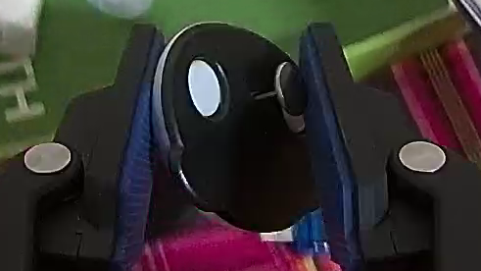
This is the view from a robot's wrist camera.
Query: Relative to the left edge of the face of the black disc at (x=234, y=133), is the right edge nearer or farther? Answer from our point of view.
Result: Farther
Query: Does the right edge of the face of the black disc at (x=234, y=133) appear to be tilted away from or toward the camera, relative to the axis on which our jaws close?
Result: Away
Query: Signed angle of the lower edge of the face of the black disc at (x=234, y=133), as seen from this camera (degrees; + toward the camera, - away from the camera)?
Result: 4
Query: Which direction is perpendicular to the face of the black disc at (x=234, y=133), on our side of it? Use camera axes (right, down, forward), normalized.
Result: [0.58, -0.05, -0.81]
